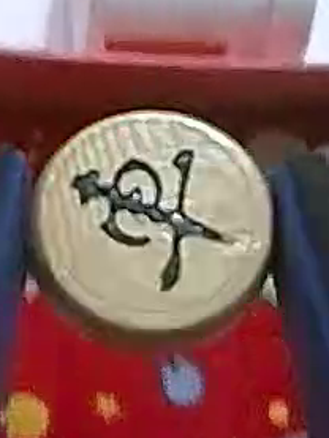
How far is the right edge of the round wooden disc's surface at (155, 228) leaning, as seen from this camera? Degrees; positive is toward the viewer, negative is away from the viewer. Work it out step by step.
Normal (right, down, forward): (-0.03, -0.29, -0.96)
Result: 2
